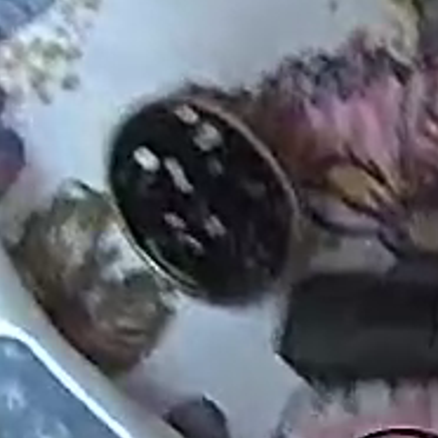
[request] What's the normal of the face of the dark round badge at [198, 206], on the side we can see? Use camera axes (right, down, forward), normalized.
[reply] [-0.45, 0.43, -0.78]
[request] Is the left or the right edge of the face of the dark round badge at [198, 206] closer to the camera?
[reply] Right
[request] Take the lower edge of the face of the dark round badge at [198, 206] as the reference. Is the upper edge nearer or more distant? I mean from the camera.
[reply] Nearer
